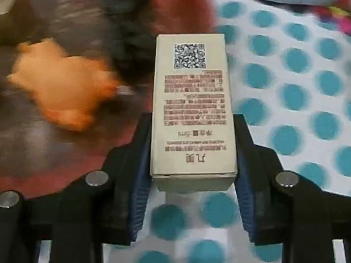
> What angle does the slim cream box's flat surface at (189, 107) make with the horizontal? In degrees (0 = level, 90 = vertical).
5°.
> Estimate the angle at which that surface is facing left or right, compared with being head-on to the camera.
Left by 1°.
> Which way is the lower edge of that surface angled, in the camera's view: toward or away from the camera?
Toward.
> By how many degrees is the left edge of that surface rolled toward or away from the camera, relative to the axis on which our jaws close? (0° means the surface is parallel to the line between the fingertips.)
Away by 1°.
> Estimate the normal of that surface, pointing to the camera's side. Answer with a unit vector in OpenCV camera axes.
(-0.06, -0.33, -0.94)
